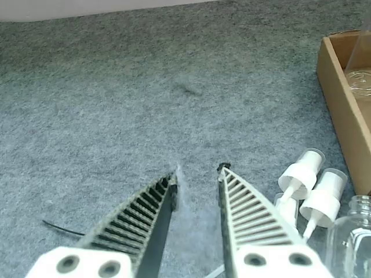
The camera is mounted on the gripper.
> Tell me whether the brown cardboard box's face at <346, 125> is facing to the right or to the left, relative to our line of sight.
To the left
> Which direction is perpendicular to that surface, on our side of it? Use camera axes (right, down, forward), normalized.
[-0.98, 0.06, 0.18]
